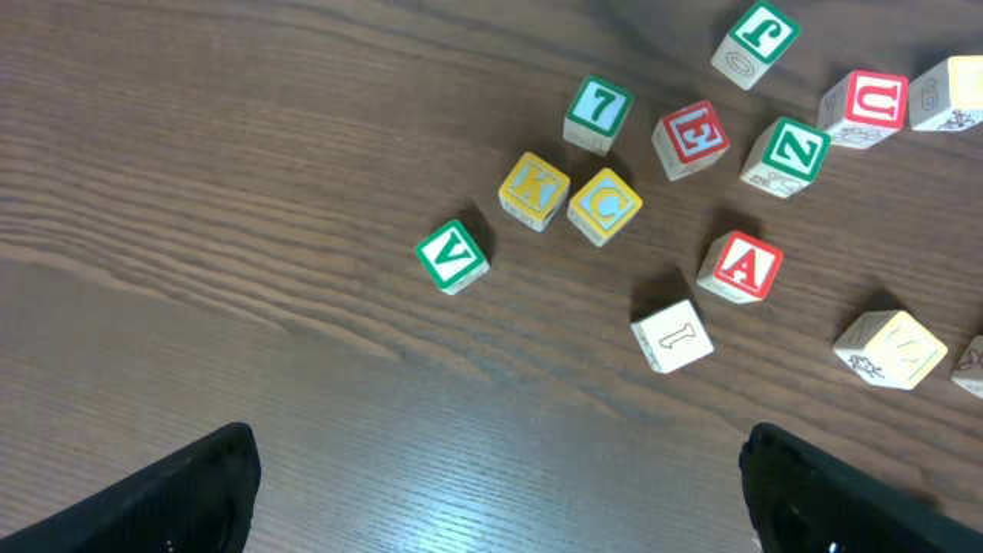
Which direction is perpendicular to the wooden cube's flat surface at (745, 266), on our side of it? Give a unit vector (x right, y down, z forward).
[-0.11, -0.13, -0.99]
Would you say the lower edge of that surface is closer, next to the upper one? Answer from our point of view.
Yes.
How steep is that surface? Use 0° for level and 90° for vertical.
1°.
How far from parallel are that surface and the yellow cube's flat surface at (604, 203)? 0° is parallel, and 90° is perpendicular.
4°.
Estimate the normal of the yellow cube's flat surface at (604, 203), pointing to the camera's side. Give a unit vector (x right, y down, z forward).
[-0.08, -0.07, -0.99]
